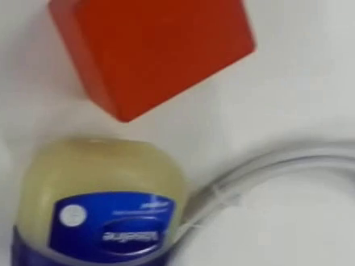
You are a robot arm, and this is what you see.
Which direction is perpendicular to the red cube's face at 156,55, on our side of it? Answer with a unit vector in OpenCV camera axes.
x=0.38, y=0.29, z=-0.88
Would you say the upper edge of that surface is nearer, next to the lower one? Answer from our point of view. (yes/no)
Yes
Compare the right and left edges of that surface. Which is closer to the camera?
Left
